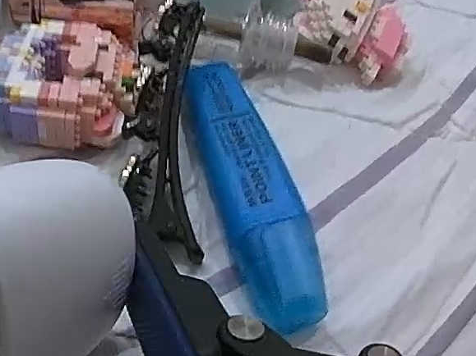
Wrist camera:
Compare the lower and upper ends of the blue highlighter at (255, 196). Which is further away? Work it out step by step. Ends: upper (201, 62); lower (298, 334)
Axis, lower to upper (right, down, forward): [-0.30, -0.77, 0.57]
Result: Upper
